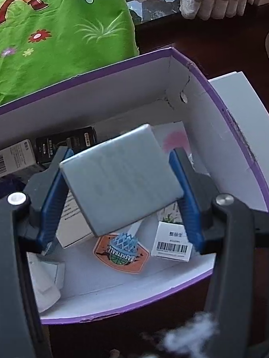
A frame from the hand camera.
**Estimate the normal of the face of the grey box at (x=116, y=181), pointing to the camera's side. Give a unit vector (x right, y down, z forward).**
x=0.02, y=0.02, z=-1.00

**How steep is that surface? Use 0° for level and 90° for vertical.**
15 deg

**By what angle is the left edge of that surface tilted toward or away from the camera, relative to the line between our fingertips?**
2 deg away

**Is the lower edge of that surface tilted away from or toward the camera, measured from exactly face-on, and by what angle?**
2 deg away

